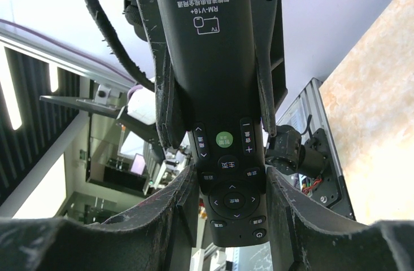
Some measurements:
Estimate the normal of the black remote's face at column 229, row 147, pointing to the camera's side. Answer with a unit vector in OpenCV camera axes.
[-0.13, 0.37, -0.92]
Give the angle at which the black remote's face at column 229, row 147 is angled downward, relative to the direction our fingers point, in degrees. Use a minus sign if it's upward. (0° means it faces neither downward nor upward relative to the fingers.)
-27
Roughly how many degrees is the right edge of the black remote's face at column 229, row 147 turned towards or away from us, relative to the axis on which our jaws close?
1° towards
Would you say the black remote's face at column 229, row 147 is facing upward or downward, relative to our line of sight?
down
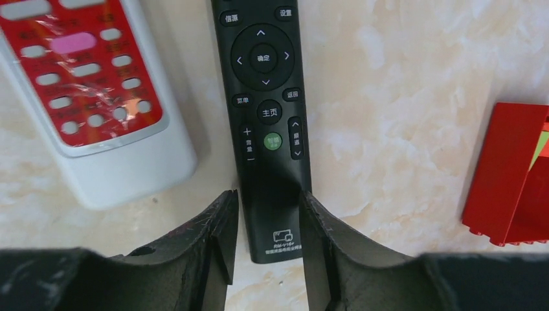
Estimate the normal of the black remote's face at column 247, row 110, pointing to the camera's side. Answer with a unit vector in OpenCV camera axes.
[0.19, 0.23, -0.95]
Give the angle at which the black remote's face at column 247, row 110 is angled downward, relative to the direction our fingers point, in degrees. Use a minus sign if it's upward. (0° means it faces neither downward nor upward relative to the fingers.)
-36
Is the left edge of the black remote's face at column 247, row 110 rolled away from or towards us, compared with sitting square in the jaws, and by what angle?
11° towards
